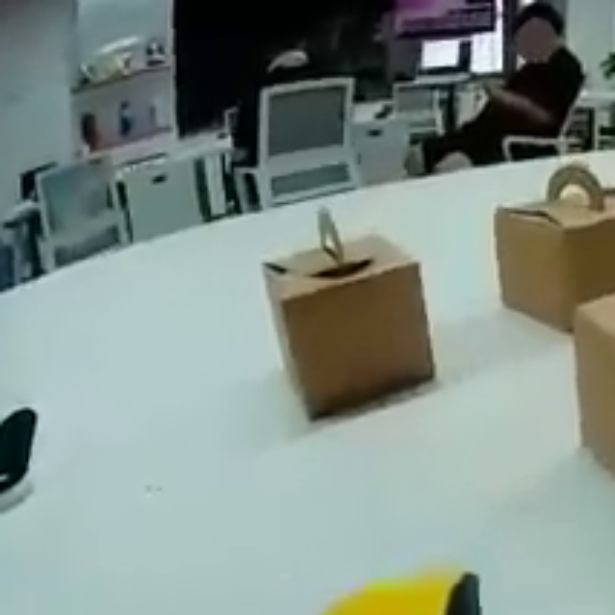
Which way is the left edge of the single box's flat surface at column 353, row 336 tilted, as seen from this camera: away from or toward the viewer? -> toward the viewer
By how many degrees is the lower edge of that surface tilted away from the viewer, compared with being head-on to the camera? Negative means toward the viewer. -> 20
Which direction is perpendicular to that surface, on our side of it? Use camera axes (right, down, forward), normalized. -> x=0.19, y=0.30, z=-0.94
